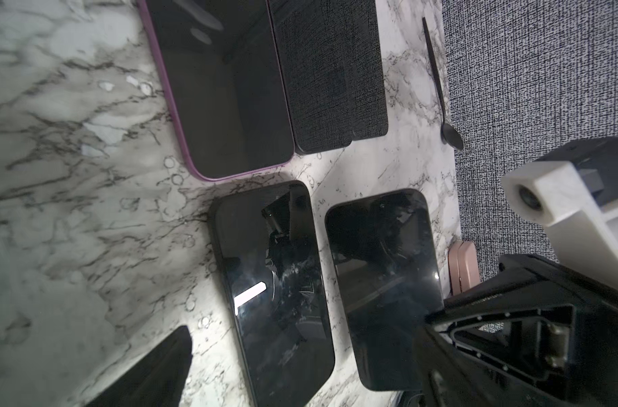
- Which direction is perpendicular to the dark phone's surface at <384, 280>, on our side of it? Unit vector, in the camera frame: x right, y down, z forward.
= x=-0.16, y=0.14, z=-0.98
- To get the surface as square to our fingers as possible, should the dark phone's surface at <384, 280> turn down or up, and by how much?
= Turn it down by 17 degrees
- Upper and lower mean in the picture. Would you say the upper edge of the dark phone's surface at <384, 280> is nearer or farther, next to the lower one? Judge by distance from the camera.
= Nearer
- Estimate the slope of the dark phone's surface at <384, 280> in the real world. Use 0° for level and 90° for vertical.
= 54 degrees
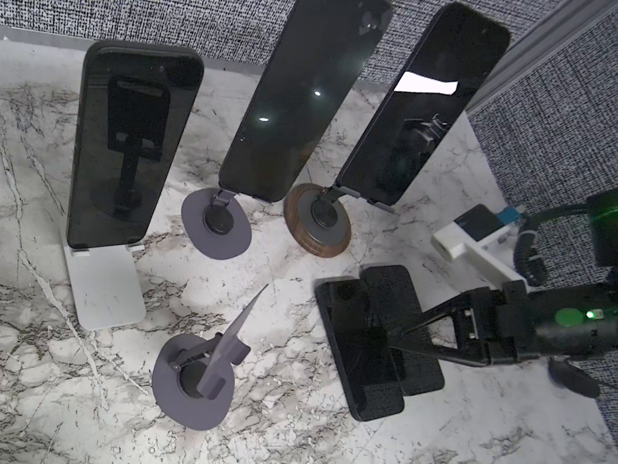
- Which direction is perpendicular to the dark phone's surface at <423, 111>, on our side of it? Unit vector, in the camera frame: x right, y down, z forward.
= x=0.35, y=0.36, z=-0.86
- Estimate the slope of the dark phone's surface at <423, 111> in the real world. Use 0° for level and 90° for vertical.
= 53 degrees
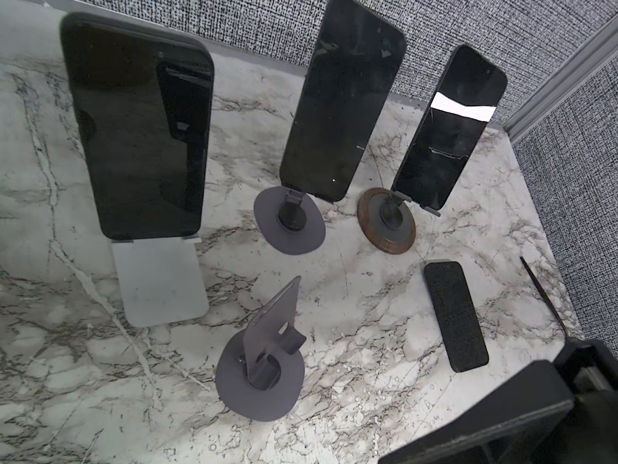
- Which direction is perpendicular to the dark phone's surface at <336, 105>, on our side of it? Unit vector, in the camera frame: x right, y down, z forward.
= x=0.08, y=0.52, z=-0.85
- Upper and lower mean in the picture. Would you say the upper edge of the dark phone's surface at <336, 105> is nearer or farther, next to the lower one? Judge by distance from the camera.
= Nearer
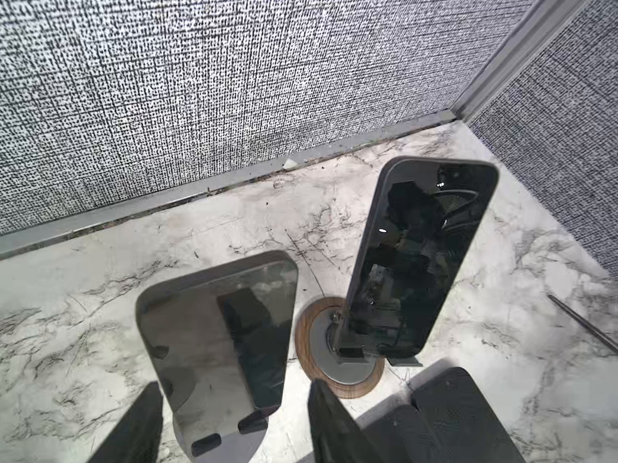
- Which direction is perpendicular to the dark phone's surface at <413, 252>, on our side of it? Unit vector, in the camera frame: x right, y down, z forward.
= x=0.25, y=0.42, z=-0.87
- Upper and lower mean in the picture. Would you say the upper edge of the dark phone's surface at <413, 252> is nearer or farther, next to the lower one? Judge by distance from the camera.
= Nearer
